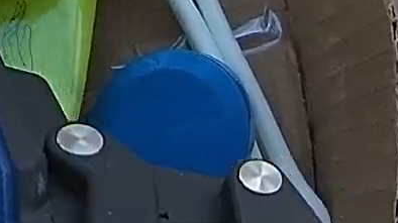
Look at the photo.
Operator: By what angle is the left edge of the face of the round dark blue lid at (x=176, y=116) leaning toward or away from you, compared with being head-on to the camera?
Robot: Away by 7 degrees
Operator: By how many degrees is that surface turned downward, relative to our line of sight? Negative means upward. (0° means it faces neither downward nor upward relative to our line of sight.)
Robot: 0
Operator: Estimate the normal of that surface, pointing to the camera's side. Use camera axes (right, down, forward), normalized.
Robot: x=-0.09, y=0.00, z=-1.00
